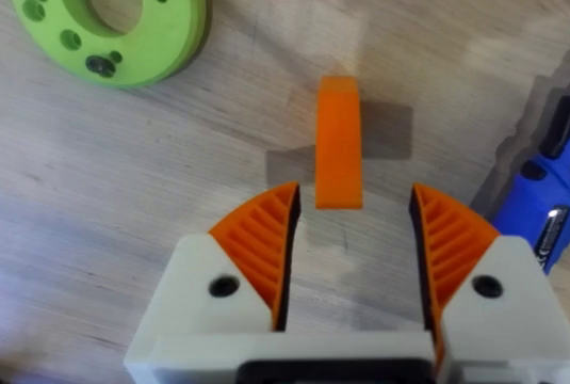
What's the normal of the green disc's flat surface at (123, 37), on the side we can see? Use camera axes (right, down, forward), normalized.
x=-0.11, y=0.39, z=-0.91
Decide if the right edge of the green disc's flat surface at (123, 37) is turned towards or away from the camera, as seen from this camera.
Towards the camera
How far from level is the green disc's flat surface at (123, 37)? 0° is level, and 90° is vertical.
1 deg
